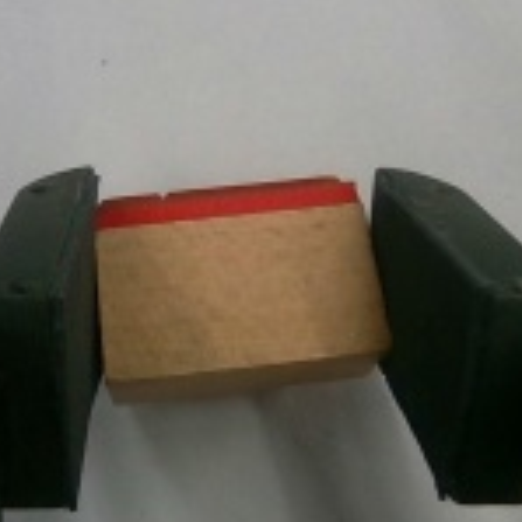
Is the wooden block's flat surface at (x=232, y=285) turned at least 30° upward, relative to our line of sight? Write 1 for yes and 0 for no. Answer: 0
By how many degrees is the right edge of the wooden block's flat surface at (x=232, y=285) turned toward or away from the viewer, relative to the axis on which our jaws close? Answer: 1° toward.
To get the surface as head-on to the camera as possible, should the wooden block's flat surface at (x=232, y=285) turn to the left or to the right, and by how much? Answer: Turn it 4° left.
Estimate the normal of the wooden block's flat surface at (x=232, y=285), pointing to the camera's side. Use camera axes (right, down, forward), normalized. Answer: x=0.09, y=-0.34, z=-0.94
